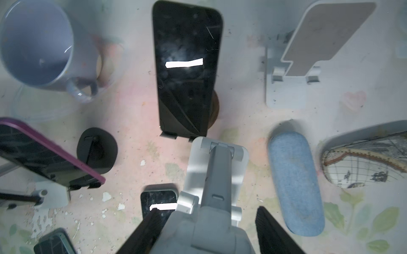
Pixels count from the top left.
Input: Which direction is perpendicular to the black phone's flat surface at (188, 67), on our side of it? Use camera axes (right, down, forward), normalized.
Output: [-0.12, 0.56, -0.82]
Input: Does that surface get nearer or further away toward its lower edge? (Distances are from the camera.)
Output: further away
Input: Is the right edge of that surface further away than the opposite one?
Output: no
